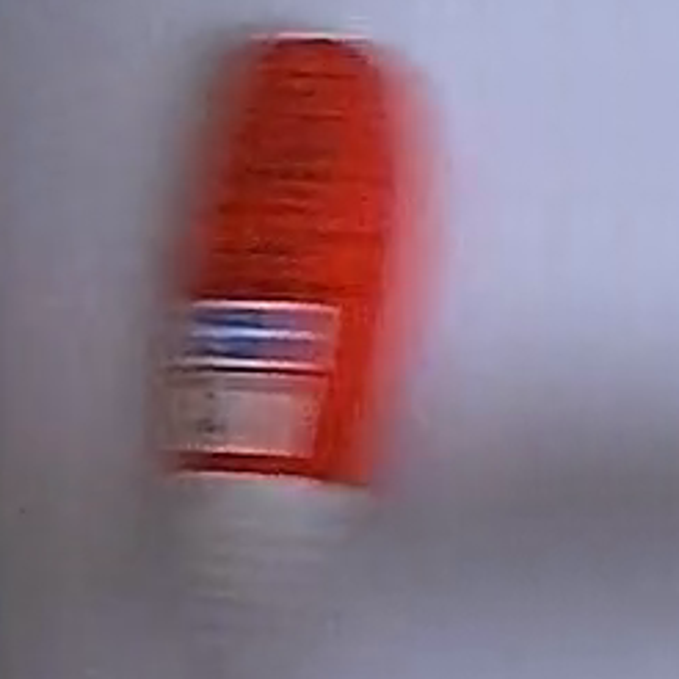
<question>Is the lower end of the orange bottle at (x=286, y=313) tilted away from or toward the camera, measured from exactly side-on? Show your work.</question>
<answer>Ends: lower (x=249, y=589); upper (x=325, y=36)
Axis, upper to lower (right, down, forward): [-0.13, 0.97, -0.22]
Result: toward</answer>
